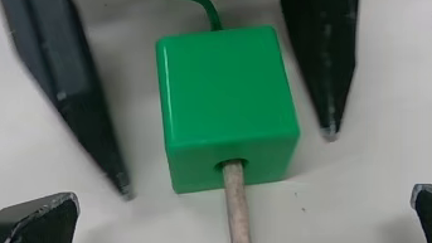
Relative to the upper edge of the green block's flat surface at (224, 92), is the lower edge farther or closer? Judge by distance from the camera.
Closer.

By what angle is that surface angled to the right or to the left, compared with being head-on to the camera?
Right by 2 degrees.

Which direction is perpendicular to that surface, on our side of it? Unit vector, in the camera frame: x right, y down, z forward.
[0.01, -0.46, -0.89]

